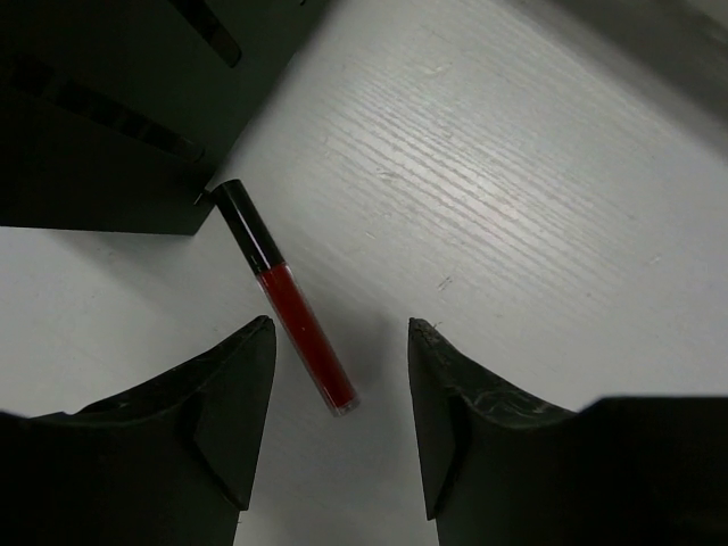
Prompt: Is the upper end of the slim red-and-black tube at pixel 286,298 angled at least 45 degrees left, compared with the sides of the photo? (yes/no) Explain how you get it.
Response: Ends: upper 222,184; lower 349,410
Result: No

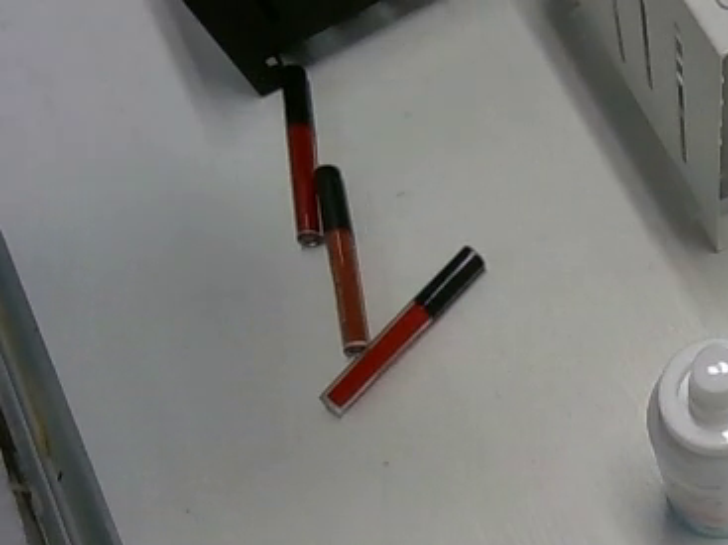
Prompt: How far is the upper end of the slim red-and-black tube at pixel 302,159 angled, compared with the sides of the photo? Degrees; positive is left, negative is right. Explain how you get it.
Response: Ends: upper 294,66; lower 309,246
Result: 5

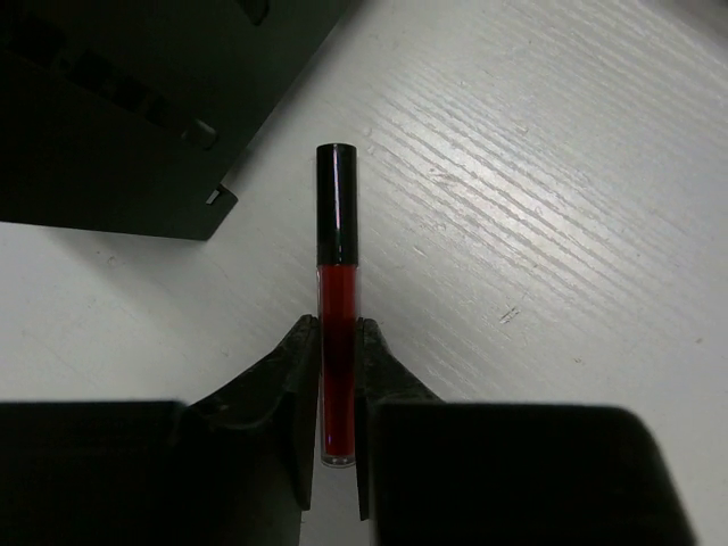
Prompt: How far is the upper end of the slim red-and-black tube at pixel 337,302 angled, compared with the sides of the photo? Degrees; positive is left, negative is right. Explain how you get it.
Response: Ends: upper 335,143; lower 339,467
Result: 1

